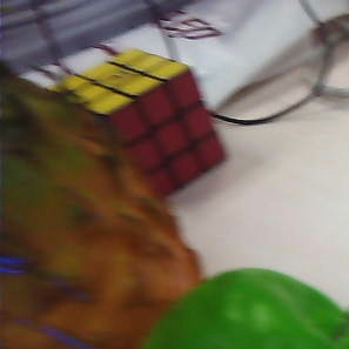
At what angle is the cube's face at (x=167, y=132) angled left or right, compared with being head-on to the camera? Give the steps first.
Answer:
Normal (right, down, forward): x=0.53, y=0.26, z=-0.80
Result: Right by 32 deg
